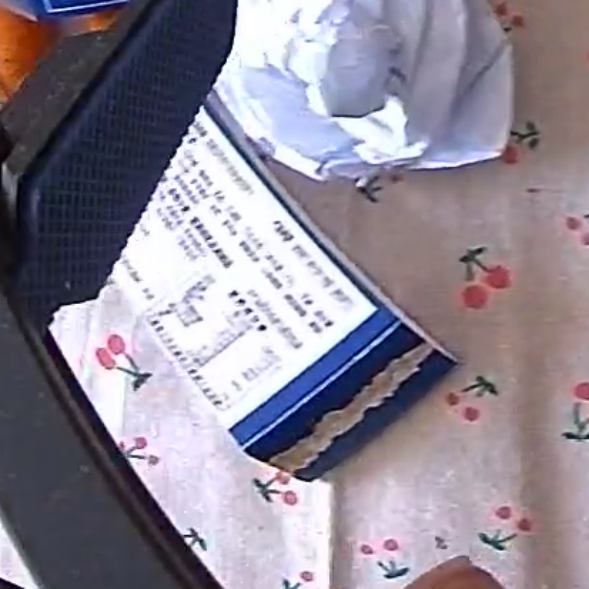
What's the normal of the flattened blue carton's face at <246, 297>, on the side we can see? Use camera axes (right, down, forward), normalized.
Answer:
x=-0.33, y=-0.12, z=-0.94
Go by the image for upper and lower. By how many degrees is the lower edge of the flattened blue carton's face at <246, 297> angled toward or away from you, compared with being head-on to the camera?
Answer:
7° toward.
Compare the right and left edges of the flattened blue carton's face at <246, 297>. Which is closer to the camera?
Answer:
Right.
